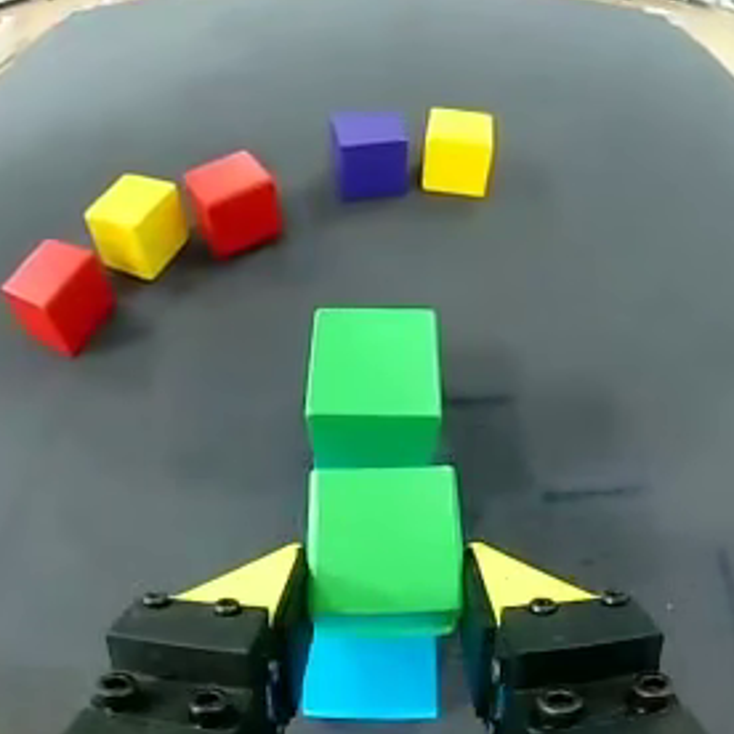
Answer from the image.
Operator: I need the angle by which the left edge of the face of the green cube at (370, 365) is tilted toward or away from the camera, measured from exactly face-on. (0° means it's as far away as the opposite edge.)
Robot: 0°
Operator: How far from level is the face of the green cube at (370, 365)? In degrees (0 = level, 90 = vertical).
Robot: 0°
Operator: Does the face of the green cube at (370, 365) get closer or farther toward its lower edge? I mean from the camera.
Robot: closer
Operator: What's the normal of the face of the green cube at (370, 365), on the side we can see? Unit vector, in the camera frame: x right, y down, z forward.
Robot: [-0.01, -0.57, -0.82]
